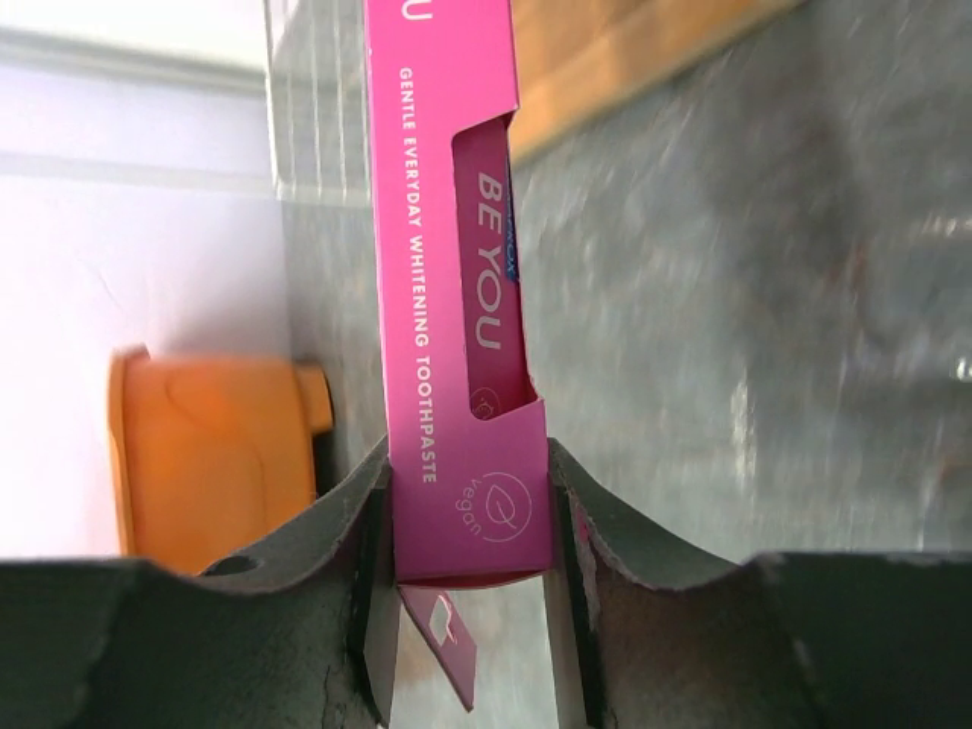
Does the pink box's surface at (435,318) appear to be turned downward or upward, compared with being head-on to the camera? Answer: Up.
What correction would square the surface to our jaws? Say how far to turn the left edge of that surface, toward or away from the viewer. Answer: Turn it away from the viewer by 2°.
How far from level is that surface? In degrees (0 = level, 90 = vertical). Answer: 63°.
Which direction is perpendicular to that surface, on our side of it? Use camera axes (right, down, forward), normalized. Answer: (0.03, -0.12, -0.99)
